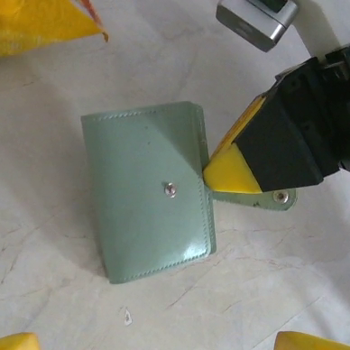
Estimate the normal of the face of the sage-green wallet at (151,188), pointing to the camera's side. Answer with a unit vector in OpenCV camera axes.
[0.47, 0.05, -0.88]
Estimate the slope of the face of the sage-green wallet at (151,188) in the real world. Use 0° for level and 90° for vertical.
23 deg
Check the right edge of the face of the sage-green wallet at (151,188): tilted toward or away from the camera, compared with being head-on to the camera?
away from the camera
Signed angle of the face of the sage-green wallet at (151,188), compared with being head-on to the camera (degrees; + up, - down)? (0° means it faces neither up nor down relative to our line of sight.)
-5
